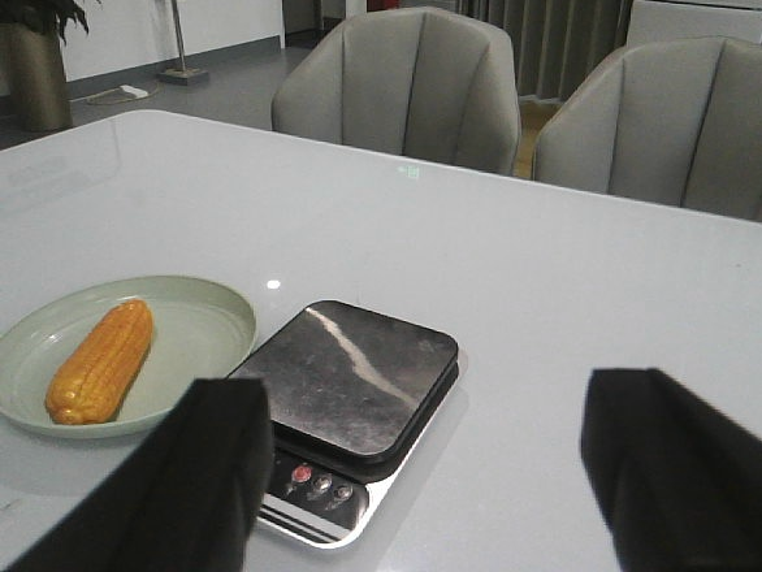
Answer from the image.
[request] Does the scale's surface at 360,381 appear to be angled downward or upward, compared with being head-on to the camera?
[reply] up
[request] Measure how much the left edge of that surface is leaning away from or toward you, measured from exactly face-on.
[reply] 2° away
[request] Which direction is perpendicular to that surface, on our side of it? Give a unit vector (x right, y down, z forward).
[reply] (0.00, -0.85, -0.52)
